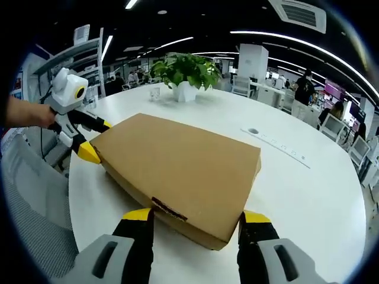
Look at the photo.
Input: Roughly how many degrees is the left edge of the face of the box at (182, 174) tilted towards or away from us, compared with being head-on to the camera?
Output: away from us by 4°
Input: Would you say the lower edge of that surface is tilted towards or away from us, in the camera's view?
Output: towards us
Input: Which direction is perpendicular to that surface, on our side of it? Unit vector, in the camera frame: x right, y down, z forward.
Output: [-0.02, -0.83, -0.56]
